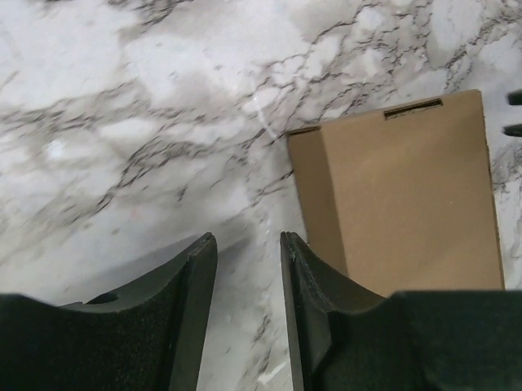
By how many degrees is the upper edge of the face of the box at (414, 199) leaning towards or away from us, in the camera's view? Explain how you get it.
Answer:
Normal (right, down, forward): [0.44, 0.06, -0.89]
Result: towards by 7 degrees
